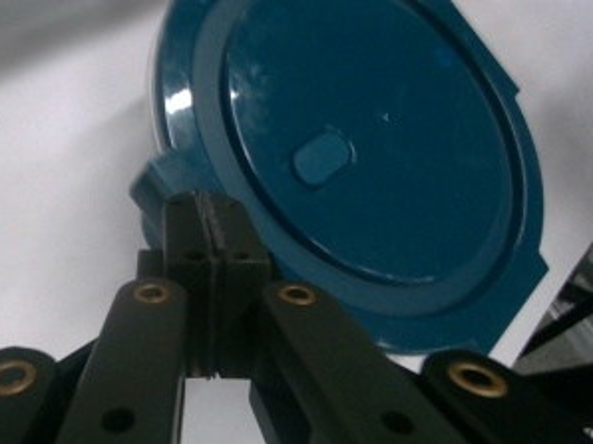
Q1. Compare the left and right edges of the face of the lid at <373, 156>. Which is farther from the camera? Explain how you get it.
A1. Normal (right, down, forward): (0.53, -0.25, -0.81)
Result: the right edge

